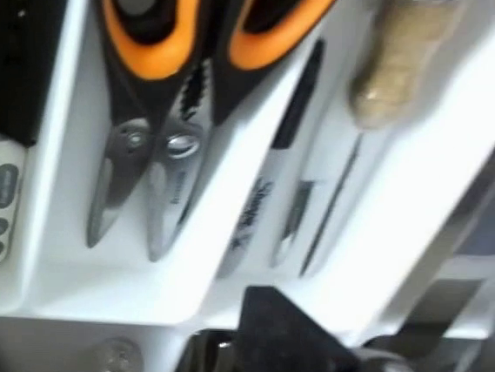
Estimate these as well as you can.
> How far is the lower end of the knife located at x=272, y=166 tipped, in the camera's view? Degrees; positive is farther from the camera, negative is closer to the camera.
30
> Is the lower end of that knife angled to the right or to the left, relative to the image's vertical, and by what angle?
23 deg left
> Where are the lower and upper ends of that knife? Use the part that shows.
x=224, y=279 and x=325, y=41
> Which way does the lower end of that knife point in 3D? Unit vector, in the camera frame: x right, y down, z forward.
(-0.28, 0.81, 0.51)
